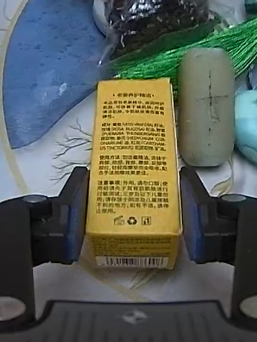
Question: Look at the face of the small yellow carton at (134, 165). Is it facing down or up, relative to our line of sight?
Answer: Up.

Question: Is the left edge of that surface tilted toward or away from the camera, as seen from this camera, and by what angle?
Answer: Toward by 1°.

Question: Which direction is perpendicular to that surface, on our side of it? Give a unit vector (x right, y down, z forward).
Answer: x=0.01, y=-0.52, z=-0.85

